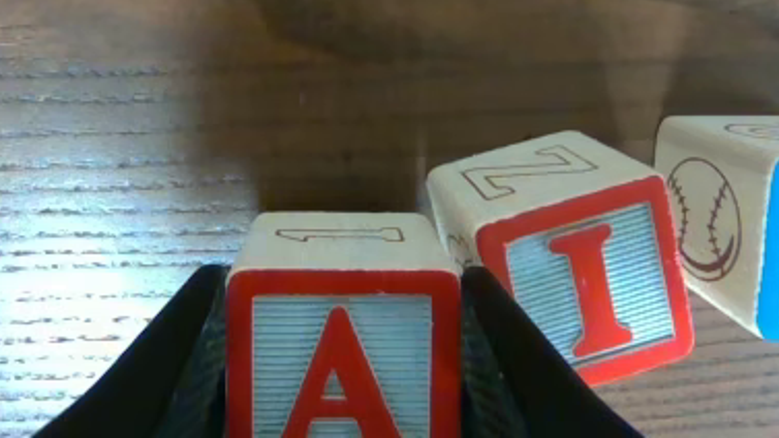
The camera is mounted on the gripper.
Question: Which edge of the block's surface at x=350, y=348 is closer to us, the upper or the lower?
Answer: upper

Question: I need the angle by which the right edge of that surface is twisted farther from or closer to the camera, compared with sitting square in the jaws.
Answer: 3 deg farther

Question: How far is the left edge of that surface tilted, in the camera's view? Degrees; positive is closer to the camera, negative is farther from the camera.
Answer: 4

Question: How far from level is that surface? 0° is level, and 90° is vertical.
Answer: 10 deg

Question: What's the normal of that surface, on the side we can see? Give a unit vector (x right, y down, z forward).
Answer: (0.13, 0.17, -0.98)

